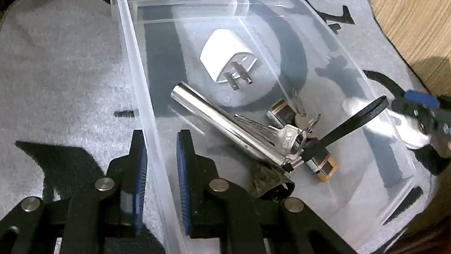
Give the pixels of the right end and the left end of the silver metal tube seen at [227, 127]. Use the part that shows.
[280, 166] and [174, 87]
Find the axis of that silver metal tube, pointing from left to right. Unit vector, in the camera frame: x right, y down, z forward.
x=0.80, y=0.60, z=-0.02
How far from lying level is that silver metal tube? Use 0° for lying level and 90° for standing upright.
1 degree.
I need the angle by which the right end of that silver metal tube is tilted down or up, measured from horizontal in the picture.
Down by 37 degrees.
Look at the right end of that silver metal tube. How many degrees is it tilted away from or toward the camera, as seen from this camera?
Toward by 1 degree.
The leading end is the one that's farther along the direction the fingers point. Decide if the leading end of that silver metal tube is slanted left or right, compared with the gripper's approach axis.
Left.
